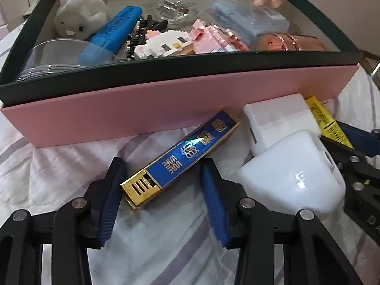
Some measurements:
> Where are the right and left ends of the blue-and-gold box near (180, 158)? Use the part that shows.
(231, 115) and (127, 198)
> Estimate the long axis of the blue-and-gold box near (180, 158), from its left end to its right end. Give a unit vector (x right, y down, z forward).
x=0.73, y=-0.58, z=0.37
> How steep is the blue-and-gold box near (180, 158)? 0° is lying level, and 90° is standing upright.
3°.
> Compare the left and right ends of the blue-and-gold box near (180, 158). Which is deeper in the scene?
The right end.
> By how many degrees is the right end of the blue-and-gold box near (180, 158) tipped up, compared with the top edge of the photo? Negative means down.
39
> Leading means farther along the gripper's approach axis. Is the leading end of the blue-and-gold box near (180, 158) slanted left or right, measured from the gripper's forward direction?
Right.
